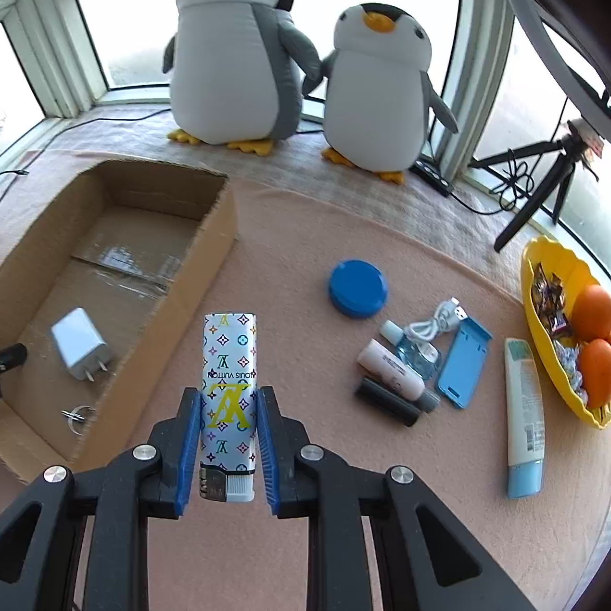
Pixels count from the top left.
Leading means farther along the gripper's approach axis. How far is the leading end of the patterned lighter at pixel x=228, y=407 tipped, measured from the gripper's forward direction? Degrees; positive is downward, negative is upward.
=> -53
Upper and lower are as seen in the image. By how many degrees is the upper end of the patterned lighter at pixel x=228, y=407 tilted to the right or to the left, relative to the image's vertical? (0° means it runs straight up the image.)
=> 0 deg
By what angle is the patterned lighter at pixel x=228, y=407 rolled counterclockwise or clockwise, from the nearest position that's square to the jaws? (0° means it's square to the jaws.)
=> 0 deg
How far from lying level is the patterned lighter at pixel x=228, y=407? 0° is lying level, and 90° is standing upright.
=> 4 deg
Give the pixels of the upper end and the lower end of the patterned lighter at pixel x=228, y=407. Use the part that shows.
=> x=228, y=312 and x=228, y=502
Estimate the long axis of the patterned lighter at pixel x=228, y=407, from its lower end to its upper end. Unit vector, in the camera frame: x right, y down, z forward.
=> [-0.10, -0.91, 0.40]
